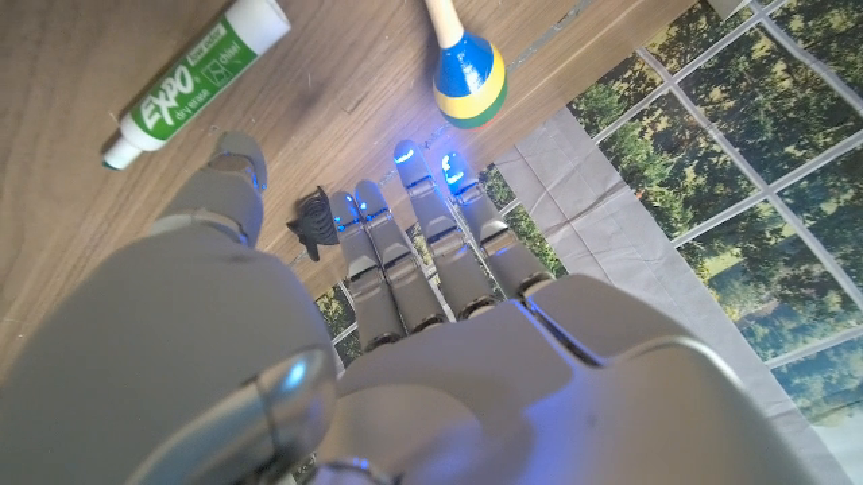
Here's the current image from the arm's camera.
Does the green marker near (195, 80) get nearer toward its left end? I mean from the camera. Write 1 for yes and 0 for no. 0
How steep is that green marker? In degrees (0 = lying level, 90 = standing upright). 5 deg
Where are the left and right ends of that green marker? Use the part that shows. (105, 165) and (276, 4)
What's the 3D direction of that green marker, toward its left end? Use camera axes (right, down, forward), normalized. x=-0.86, y=0.45, z=0.23
